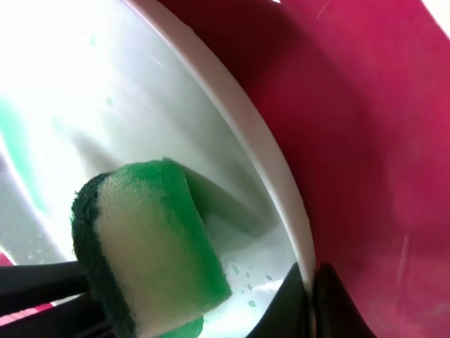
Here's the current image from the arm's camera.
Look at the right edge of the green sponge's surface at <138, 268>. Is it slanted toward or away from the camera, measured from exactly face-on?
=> toward the camera
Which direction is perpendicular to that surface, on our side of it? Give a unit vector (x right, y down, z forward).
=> (-0.14, 0.02, -0.99)
